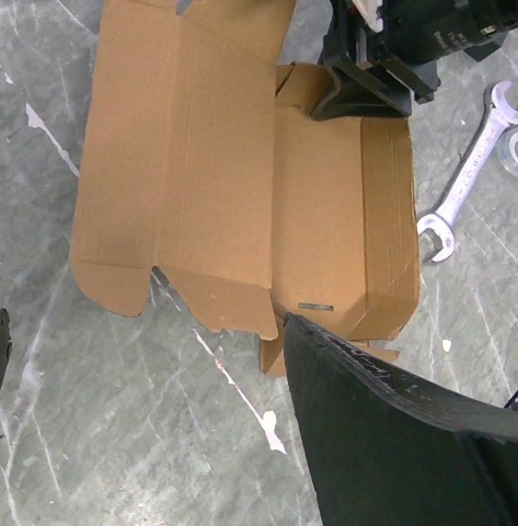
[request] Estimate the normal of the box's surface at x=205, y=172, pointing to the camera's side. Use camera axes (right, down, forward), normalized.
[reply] [0.56, -0.20, -0.81]
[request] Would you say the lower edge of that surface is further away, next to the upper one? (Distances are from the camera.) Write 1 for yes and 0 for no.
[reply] 0
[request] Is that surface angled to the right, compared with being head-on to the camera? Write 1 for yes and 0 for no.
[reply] 1
